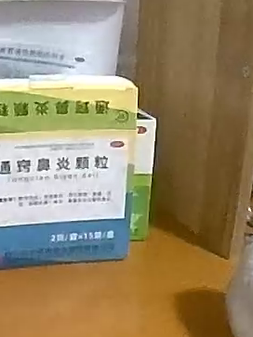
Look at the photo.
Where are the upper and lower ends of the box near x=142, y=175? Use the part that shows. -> x=147, y=111 and x=136, y=241
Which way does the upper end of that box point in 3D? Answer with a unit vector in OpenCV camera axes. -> (0.08, -0.95, -0.31)
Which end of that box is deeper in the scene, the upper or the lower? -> Lower
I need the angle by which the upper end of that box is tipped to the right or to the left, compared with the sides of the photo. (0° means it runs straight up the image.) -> 5° right
